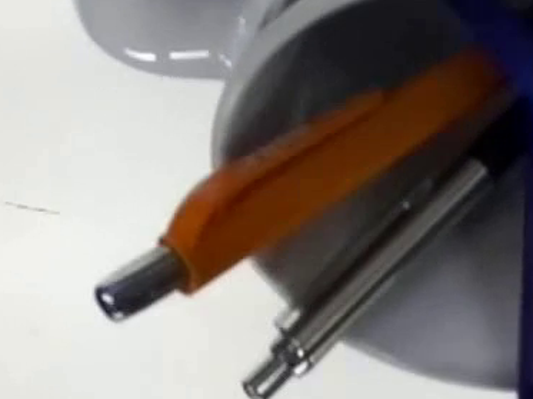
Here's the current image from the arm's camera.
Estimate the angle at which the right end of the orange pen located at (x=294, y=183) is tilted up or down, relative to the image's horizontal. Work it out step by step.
Ends: right (x=491, y=60); left (x=99, y=305)
Result: up by 32°
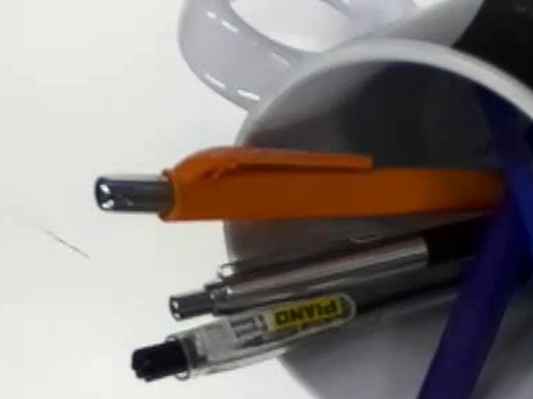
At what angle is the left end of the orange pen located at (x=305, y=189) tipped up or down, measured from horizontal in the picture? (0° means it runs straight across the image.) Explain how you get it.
Ends: left (x=95, y=189); right (x=502, y=190)
Result: 0°
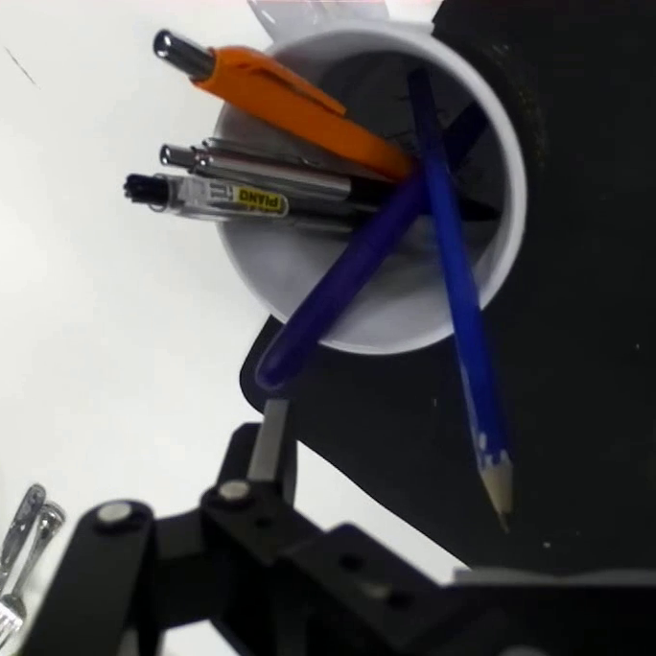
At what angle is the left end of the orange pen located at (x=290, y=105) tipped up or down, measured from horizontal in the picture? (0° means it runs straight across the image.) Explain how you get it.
Ends: left (x=156, y=36); right (x=412, y=169)
Result: up by 28°
